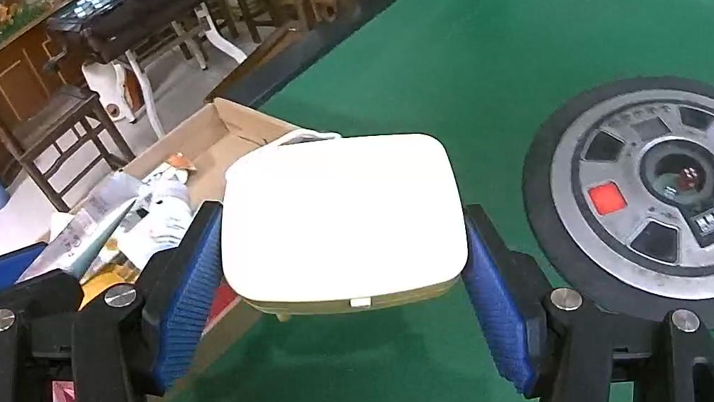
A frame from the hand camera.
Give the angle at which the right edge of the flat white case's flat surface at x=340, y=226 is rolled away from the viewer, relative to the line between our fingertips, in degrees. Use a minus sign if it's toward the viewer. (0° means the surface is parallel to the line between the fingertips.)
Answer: -5
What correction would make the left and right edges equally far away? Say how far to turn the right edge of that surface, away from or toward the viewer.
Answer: turn it away from the viewer by 4°
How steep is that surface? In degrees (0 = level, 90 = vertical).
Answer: 23°
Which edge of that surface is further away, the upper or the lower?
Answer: upper
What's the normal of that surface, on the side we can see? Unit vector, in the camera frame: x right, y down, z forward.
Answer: (-0.04, -0.40, -0.92)
